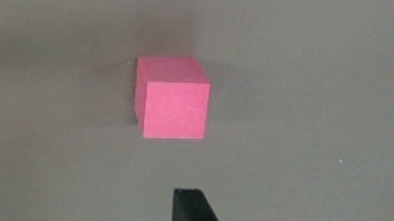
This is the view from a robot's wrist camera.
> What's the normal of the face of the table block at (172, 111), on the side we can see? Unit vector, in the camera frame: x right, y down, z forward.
[0.21, 0.47, -0.86]
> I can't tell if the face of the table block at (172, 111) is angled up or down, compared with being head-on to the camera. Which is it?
Down
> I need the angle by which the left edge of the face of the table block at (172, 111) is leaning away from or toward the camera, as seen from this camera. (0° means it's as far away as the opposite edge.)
Toward the camera by 12°
